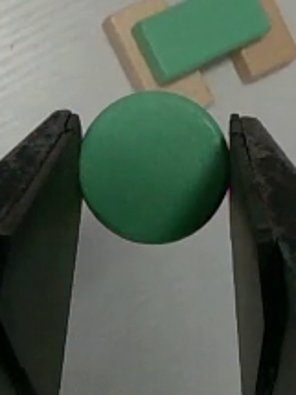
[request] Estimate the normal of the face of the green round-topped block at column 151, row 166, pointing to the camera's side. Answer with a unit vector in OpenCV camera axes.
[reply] (-0.07, 0.09, -0.99)
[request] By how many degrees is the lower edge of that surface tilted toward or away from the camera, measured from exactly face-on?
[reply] 3° away.
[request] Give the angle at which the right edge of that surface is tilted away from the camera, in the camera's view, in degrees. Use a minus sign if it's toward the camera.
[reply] -4
